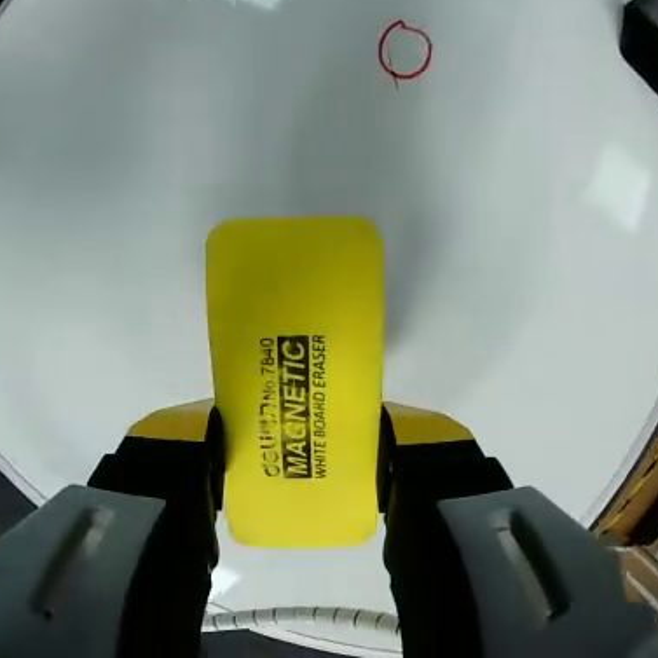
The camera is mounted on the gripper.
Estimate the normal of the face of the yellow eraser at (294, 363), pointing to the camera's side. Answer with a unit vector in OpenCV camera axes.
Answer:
x=0.08, y=0.08, z=-0.99
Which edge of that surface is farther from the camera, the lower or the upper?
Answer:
the lower edge
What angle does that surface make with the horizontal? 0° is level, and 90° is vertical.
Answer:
7°
